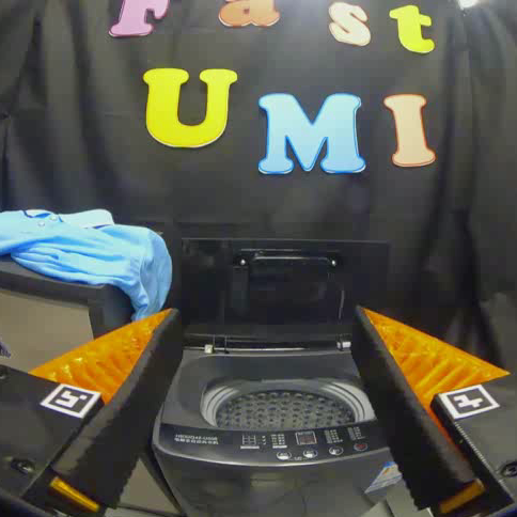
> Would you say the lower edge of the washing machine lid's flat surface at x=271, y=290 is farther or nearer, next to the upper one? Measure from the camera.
Farther.
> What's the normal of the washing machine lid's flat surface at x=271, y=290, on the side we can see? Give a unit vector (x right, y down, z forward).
x=-0.03, y=0.34, z=-0.94
